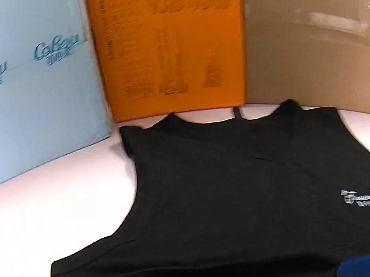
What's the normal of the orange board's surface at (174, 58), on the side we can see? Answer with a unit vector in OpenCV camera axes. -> [0.12, 0.42, -0.90]
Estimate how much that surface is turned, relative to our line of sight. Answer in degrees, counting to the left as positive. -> -5
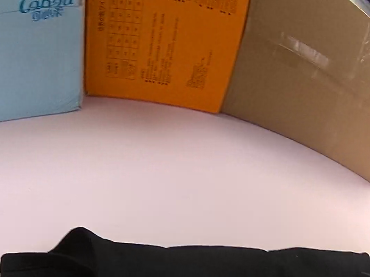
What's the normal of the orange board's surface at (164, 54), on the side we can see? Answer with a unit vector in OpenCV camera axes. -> [0.17, 0.53, -0.83]
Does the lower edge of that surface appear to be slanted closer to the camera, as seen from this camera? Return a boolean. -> False
